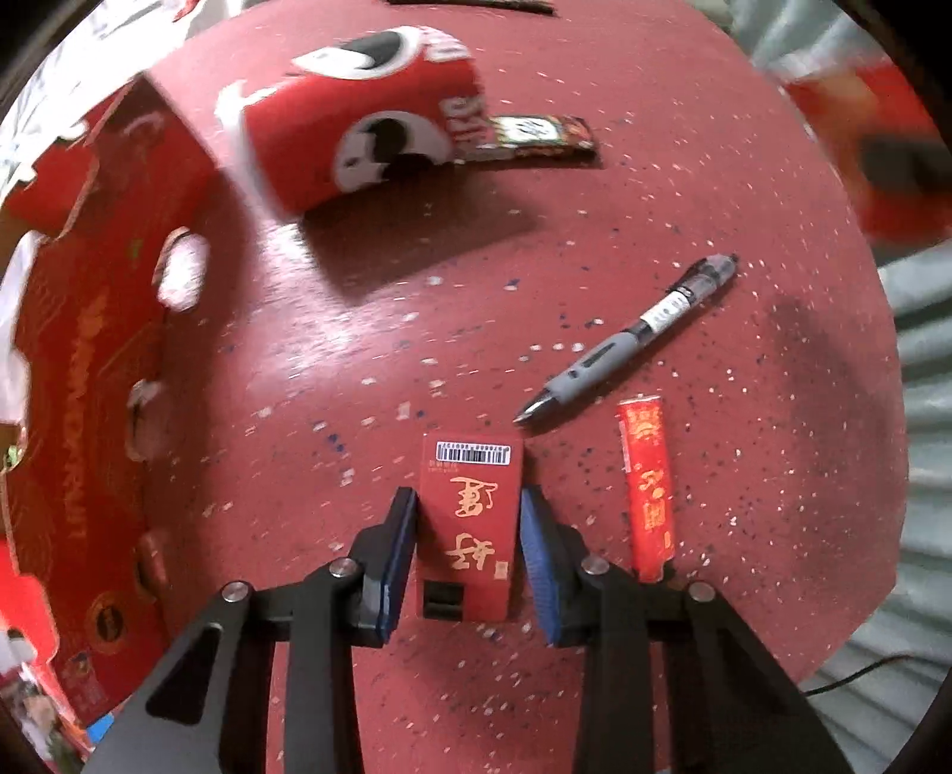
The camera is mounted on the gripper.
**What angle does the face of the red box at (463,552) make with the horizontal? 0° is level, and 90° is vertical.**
2°

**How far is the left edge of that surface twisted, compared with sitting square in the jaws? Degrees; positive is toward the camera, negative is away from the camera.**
-2

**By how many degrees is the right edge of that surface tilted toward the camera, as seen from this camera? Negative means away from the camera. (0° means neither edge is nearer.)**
2

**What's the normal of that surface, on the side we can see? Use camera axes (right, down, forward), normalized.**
[0.00, -0.11, -0.99]

